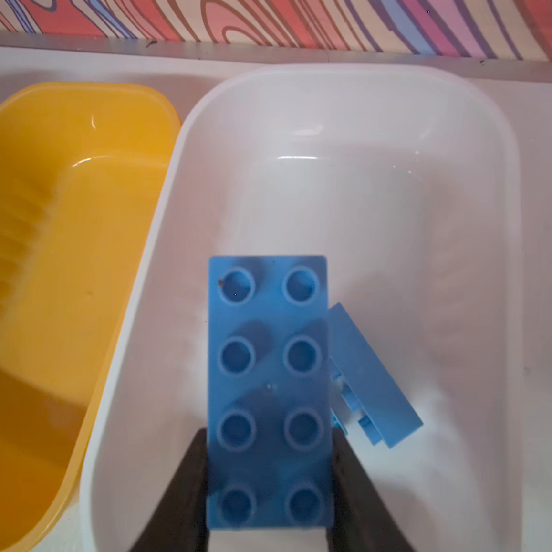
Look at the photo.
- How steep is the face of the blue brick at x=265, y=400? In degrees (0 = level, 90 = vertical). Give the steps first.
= Normal (right, down, forward): [0.04, -0.09, -0.99]
Up: [-0.16, -0.26, -0.95]
Result: 15 degrees
